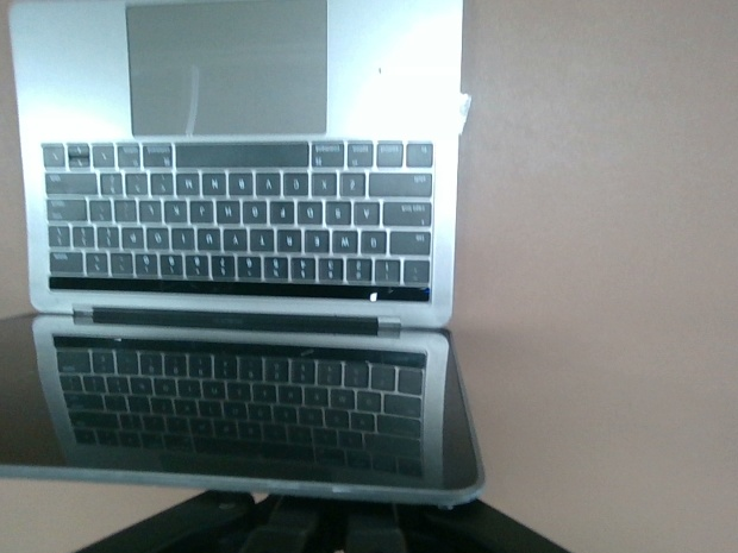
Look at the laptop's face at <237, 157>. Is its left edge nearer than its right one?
no
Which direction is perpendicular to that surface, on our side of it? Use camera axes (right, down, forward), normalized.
x=-0.15, y=0.10, z=-0.98
